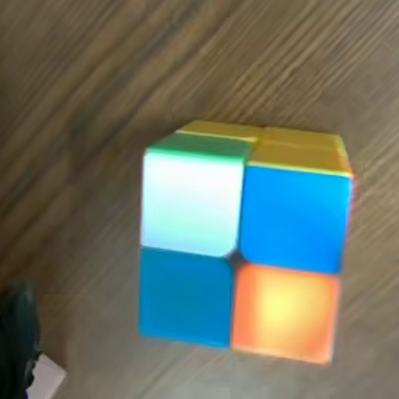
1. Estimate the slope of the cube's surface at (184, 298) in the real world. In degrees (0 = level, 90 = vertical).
0 deg
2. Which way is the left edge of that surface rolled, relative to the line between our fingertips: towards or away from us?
away from us
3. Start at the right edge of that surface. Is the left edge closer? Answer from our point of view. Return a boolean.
false
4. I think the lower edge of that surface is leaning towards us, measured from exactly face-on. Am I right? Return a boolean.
false
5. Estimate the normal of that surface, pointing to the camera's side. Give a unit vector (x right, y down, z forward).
x=-0.22, y=0.30, z=-0.93
